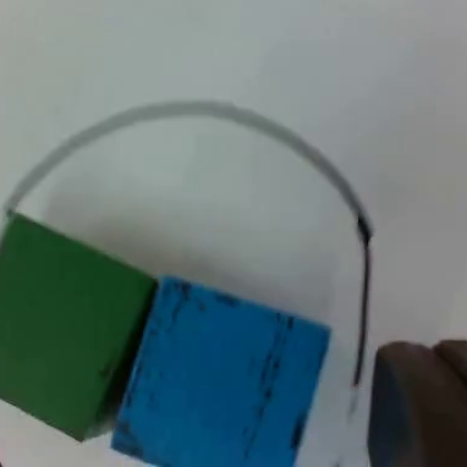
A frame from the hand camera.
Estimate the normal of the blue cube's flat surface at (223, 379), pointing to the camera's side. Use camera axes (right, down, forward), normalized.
(-0.04, -0.15, -0.99)
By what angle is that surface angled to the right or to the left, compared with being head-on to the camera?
3 degrees left
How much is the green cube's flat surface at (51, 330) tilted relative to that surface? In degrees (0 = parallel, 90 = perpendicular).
1 degree
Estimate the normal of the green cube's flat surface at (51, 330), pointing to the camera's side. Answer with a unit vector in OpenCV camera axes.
(-0.05, -0.15, -0.99)
